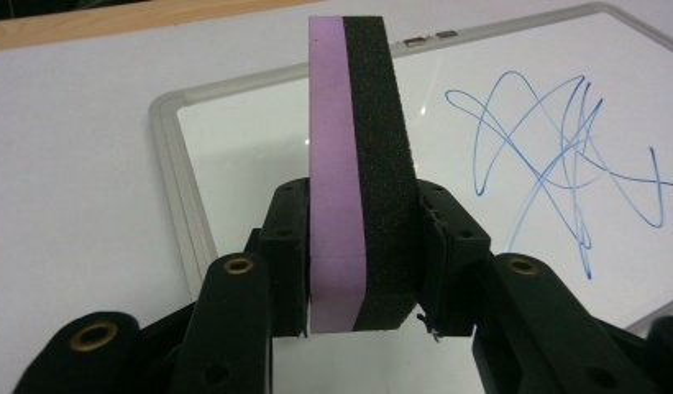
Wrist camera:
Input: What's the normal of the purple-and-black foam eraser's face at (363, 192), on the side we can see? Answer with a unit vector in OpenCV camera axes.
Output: x=0.08, y=-0.41, z=-0.91
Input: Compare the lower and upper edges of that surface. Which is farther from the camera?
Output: The upper edge.
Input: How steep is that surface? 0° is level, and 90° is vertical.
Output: 12°.
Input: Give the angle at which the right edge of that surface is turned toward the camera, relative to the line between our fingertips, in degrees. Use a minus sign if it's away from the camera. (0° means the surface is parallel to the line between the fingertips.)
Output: -3
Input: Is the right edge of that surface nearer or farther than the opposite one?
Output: Farther.
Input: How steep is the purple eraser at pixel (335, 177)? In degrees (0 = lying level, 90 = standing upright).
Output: 11°.
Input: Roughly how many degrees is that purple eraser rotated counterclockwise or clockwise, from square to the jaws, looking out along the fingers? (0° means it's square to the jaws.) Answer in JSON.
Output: {"direction": "counterclockwise", "degrees": 1}
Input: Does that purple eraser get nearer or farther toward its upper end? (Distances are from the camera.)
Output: Farther.
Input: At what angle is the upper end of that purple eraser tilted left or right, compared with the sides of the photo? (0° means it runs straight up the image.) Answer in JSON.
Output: {"direction": "left", "degrees": 2}
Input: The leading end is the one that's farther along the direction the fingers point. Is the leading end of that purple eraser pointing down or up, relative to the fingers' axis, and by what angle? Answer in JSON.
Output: {"direction": "up", "degrees": 48}
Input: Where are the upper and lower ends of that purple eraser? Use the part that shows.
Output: (329, 16) and (340, 332)
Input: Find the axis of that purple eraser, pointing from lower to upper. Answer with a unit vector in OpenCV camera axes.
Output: x=-0.03, y=-0.91, z=0.42
